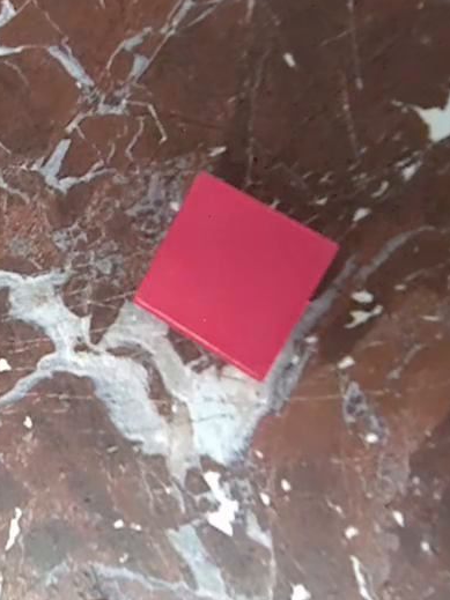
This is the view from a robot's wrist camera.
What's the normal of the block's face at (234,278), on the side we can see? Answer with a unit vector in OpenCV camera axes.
[-0.09, 0.08, -0.99]
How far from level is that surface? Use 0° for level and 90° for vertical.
0°.
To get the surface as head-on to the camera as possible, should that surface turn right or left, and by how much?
Turn it 4° right.
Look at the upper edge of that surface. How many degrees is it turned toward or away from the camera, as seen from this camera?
3° toward.
